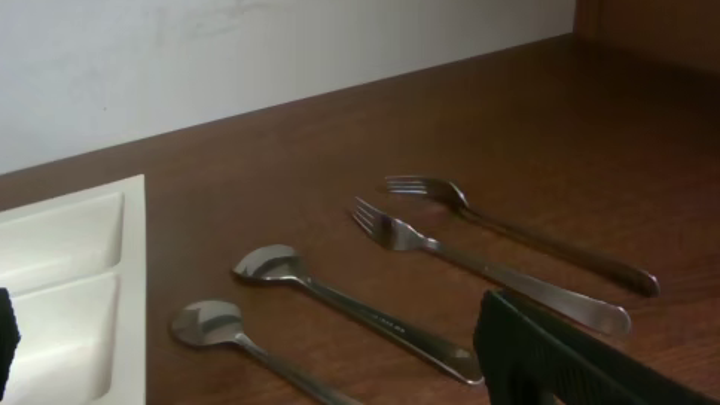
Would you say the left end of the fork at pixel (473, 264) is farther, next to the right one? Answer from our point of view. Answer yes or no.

Yes.

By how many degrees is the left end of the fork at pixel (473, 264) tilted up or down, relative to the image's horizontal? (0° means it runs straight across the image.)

Up by 22 degrees.

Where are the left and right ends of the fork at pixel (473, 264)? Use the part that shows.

(350, 216) and (630, 327)

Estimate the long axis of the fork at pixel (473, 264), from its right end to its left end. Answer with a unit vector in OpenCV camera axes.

(-0.82, -0.29, 0.50)

